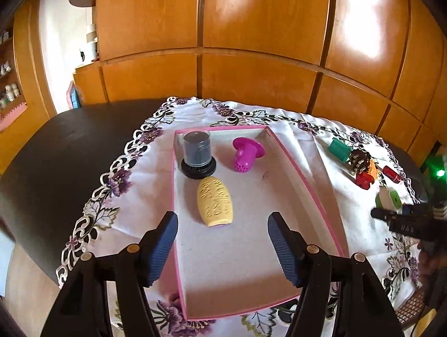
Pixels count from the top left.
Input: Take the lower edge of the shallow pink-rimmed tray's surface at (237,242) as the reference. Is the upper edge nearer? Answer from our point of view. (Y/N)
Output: N
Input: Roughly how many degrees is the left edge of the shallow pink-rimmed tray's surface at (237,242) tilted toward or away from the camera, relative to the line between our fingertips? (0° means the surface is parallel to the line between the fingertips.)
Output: 2 deg toward
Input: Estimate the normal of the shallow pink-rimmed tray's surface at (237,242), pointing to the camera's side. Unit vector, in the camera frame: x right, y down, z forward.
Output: x=0.05, y=-0.70, z=-0.71
